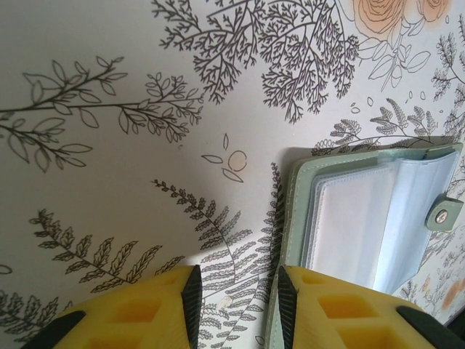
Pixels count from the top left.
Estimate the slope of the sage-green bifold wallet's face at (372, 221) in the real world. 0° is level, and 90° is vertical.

2 degrees

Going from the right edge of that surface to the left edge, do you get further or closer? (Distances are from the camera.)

closer

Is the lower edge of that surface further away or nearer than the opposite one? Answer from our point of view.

further away

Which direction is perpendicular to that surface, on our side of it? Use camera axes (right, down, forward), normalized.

[0.53, 0.34, -0.78]

